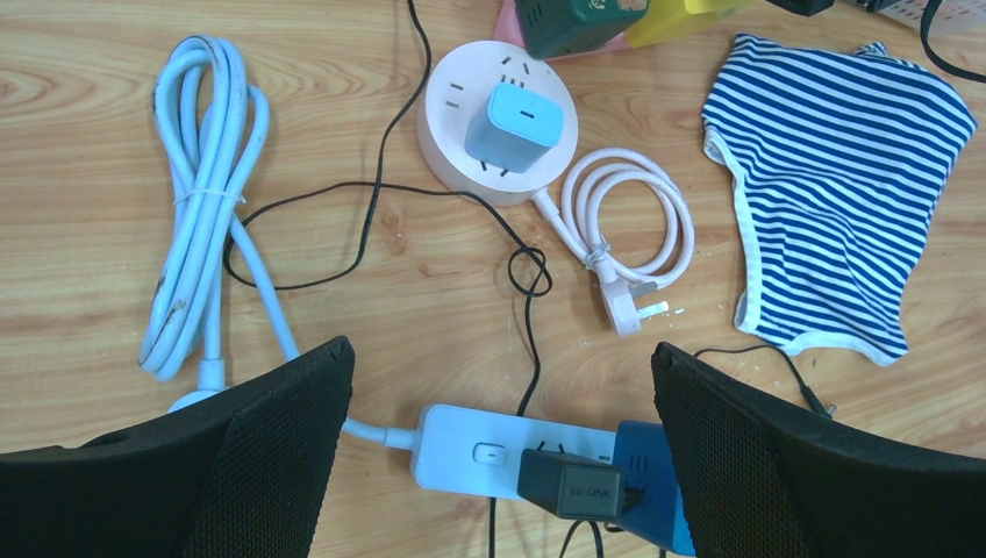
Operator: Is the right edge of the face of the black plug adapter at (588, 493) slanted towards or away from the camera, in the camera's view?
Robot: away from the camera
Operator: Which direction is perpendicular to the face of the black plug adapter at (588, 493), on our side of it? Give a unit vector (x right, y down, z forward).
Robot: (0.31, -0.18, -0.93)
